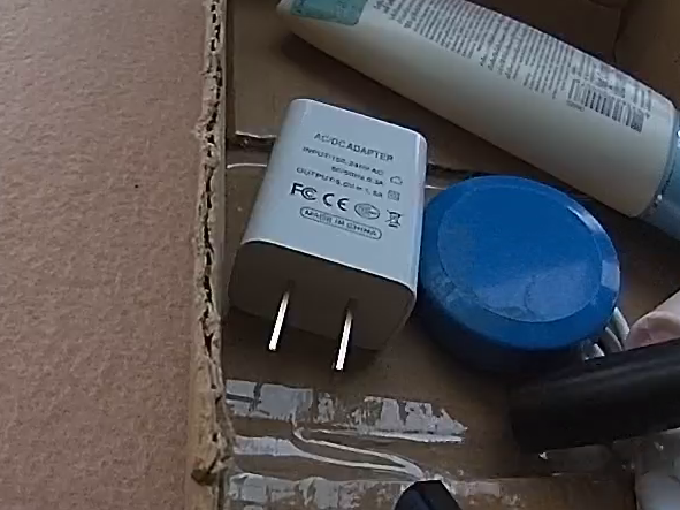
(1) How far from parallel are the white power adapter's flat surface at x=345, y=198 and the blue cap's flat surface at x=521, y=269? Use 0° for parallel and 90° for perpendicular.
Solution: 10 degrees
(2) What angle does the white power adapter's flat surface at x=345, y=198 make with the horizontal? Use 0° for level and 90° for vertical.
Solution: 1 degree
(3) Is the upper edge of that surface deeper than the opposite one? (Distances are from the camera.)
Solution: Yes
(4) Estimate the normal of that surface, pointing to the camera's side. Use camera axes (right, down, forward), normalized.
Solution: (0.25, -0.61, -0.75)
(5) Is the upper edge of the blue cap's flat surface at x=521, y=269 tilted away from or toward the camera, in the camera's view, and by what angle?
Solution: Away by 38 degrees
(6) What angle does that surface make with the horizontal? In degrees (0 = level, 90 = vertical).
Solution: 11 degrees
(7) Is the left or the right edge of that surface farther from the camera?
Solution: Right
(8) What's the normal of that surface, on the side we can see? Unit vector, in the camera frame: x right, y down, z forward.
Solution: (0.08, -0.60, -0.79)
